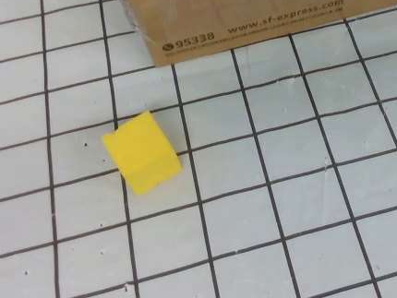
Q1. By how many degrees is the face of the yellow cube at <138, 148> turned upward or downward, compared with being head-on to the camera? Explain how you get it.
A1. Normal (right, down, forward): (-0.17, -0.40, -0.90)
Result: 25 degrees up

